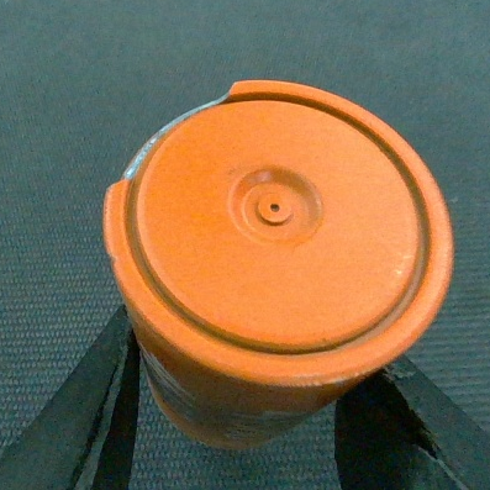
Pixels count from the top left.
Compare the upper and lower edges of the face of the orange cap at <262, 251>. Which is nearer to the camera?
Lower.
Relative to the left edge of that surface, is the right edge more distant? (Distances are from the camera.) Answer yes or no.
Yes.
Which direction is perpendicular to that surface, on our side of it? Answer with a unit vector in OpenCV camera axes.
[0.11, -0.35, -0.93]
